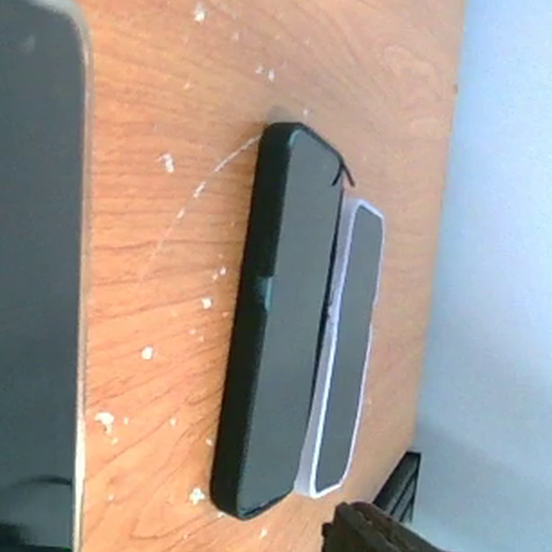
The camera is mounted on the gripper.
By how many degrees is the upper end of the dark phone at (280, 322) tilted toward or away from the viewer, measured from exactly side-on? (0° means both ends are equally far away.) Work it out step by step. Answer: Ends: upper (307, 124); lower (253, 520)
Axis, lower to upper (right, down, forward): [0.13, -0.99, 0.01]
Result: Toward by 3 degrees.
